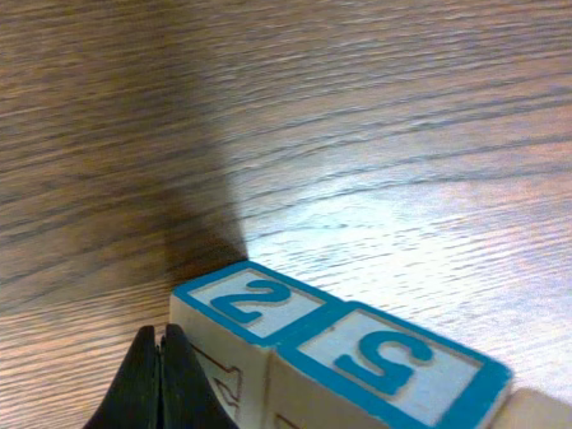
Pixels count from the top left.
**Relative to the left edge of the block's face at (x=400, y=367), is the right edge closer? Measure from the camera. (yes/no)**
No

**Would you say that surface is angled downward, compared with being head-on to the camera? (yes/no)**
No

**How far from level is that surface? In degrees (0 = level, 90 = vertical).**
89 deg

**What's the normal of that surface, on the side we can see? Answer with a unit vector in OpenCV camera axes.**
[0.09, -0.95, -0.30]

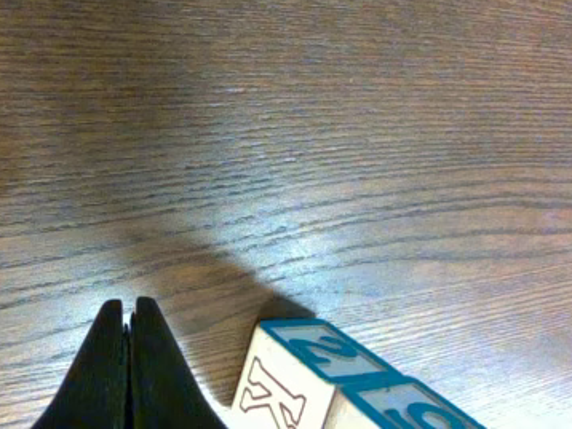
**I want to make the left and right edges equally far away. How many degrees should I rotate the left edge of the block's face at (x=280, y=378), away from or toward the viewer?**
Turn it toward the viewer by 49 deg

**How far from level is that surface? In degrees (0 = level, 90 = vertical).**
87 deg

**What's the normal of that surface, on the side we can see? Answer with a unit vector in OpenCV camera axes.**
[-0.74, -0.14, -0.66]

